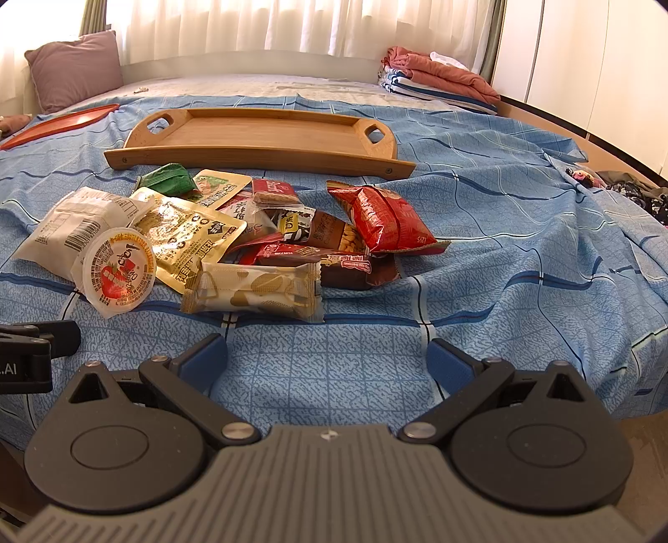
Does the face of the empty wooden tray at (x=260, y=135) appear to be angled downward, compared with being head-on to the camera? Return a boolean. false
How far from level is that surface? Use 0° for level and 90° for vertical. 1 deg
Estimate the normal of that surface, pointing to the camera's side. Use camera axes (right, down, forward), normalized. x=0.15, y=-0.77, z=-0.62
